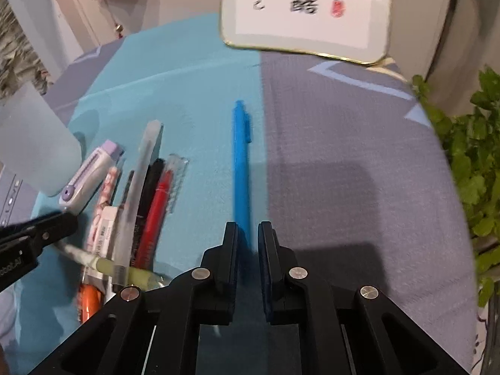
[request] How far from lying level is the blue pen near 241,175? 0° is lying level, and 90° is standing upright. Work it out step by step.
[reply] Ends: upper 240,100; lower 243,250
Axis, lower to upper (right, down, forward): (-0.04, -0.89, 0.45)
Up: (-0.13, -0.45, -0.88)
Result: 0 deg
